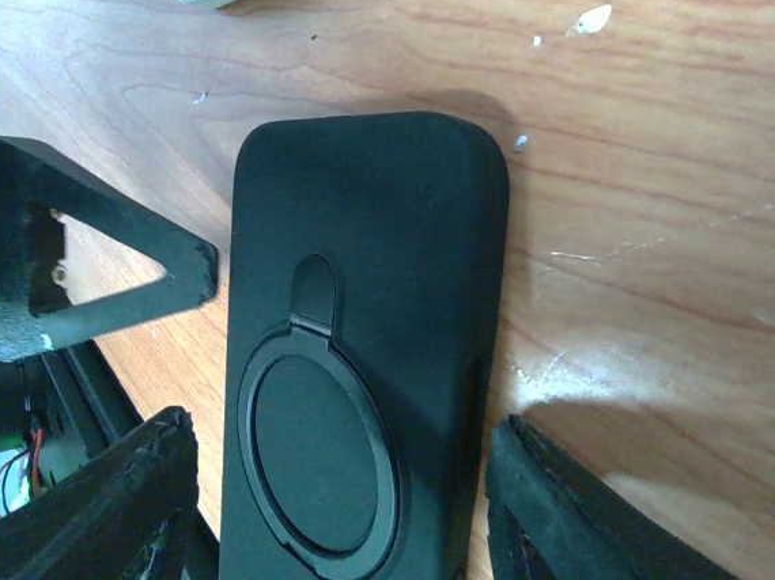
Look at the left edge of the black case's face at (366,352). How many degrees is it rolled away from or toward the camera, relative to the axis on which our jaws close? away by 45°
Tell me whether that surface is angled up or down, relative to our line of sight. down
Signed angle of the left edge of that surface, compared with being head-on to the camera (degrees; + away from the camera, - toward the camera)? 45
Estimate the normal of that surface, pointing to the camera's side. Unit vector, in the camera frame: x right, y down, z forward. (-0.66, 0.09, -0.74)
